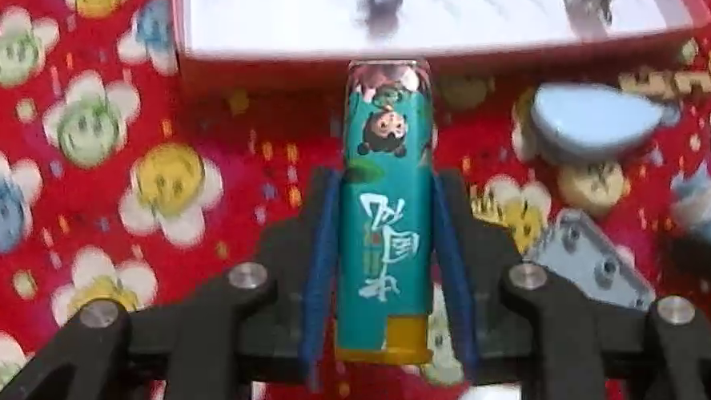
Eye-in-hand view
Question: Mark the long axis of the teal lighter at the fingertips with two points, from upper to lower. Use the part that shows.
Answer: [389, 60] and [384, 364]

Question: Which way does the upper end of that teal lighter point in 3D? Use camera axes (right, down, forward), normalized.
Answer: (0.04, -0.98, 0.20)

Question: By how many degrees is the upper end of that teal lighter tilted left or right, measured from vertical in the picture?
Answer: right by 1 deg

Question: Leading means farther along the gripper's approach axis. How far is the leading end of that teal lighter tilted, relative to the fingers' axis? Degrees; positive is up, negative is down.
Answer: 46

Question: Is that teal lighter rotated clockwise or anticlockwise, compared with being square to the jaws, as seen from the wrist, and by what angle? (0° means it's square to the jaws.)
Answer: clockwise by 2 deg

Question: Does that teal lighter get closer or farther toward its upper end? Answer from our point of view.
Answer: farther

